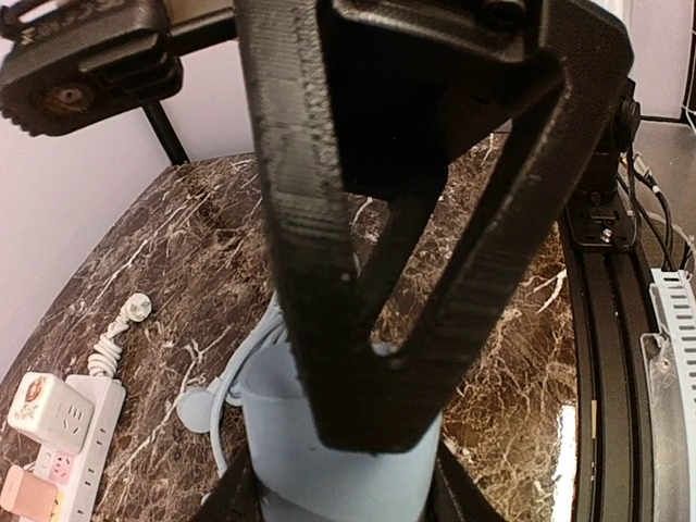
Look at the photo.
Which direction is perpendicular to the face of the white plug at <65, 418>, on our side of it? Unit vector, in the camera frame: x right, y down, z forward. [0.98, -0.13, -0.16]
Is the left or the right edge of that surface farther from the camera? right
